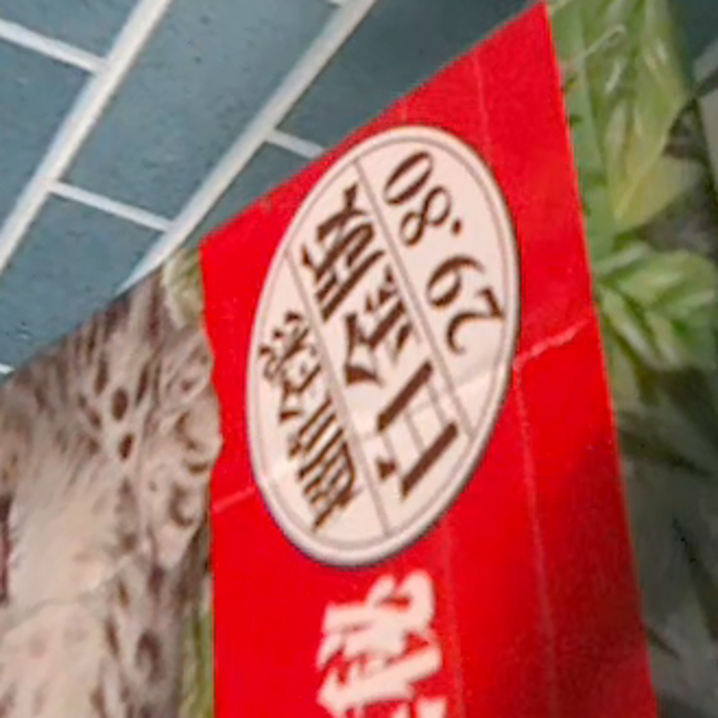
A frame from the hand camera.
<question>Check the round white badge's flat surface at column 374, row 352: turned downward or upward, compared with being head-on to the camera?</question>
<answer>Upward</answer>
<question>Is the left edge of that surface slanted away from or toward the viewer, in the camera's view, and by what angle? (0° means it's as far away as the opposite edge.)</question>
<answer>55 degrees away from the viewer</answer>
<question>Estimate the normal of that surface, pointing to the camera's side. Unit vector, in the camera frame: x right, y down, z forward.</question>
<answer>(-0.80, -0.21, -0.56)</answer>
